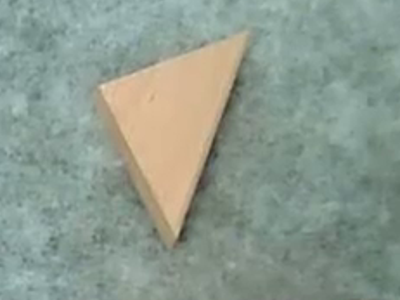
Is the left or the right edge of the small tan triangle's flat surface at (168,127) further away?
Right
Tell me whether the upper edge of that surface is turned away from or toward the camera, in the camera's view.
Away
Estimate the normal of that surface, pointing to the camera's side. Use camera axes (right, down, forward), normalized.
x=0.17, y=-0.43, z=-0.88
